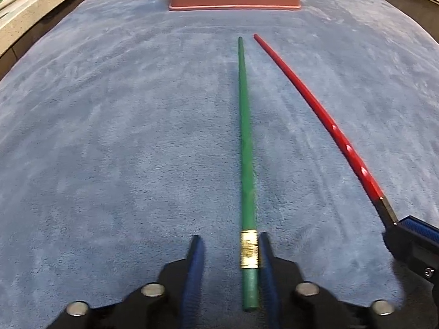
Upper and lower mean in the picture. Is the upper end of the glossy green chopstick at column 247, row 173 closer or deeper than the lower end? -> Deeper.
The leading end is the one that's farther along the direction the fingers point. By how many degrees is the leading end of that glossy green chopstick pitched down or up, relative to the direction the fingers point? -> Up by 42 degrees.
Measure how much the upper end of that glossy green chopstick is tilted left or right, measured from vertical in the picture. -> Left by 2 degrees.
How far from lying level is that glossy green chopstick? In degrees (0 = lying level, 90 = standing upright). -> 1 degree.
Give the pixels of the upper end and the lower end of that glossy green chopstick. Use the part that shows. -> column 240, row 37 and column 250, row 310
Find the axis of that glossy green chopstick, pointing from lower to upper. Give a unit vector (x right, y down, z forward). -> (0.03, -0.82, 0.58)
